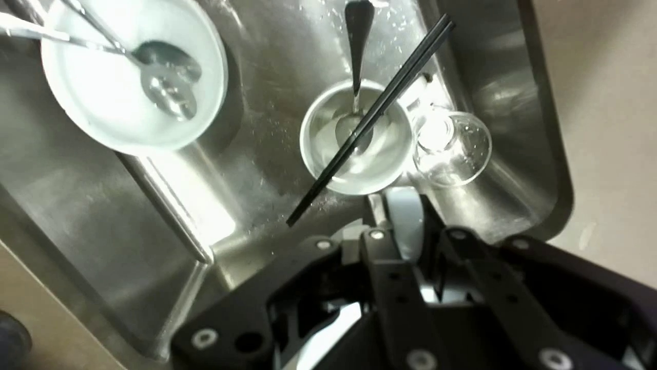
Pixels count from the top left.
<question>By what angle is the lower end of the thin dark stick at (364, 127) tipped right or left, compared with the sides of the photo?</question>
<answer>38 degrees left</answer>
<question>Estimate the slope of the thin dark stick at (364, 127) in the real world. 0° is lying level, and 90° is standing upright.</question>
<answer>1 degree</answer>
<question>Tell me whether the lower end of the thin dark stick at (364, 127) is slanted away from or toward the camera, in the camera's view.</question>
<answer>away</answer>
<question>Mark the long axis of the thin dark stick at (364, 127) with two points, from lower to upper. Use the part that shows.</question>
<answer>(287, 224) and (451, 17)</answer>
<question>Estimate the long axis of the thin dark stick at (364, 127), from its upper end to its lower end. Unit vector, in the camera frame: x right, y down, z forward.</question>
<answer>x=-0.59, y=0.74, z=0.32</answer>
